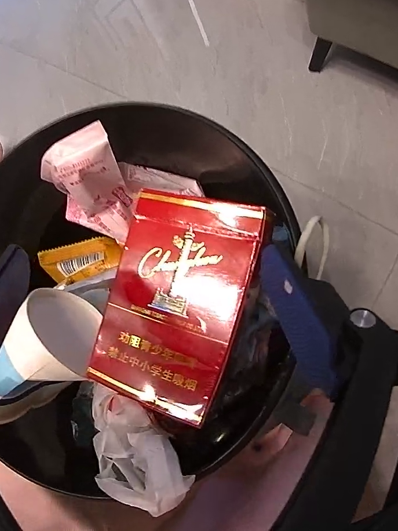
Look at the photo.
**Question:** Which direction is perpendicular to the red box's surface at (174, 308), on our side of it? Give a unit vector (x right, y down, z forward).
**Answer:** (-0.31, -0.11, -0.95)

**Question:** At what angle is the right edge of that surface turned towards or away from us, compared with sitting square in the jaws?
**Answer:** Towards us by 26 degrees

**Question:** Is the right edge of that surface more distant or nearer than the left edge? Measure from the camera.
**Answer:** Nearer

